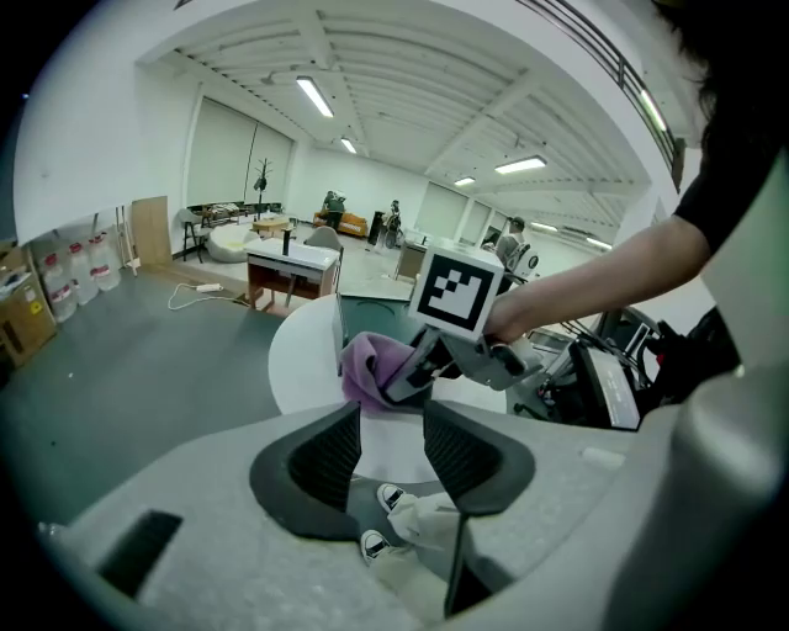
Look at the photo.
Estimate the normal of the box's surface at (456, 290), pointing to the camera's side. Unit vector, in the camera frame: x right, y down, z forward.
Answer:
x=-0.32, y=0.18, z=-0.93
